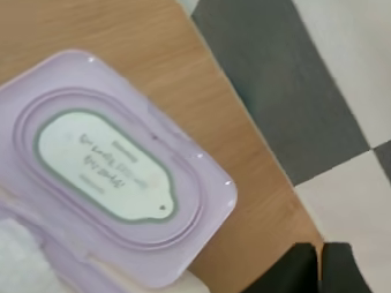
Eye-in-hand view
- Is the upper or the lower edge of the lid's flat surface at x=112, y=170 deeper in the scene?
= Upper
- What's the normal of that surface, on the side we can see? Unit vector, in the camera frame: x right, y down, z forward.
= [0.31, -0.27, -0.91]
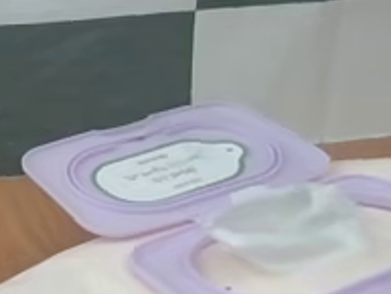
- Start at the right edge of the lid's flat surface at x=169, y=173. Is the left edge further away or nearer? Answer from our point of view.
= Nearer
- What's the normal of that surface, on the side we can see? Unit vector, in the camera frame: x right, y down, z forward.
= [0.09, -0.87, -0.48]
